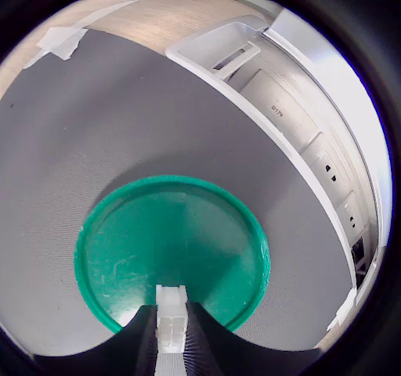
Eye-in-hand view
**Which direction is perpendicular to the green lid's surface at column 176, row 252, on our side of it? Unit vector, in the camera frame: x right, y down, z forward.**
[0.11, -0.03, -0.99]

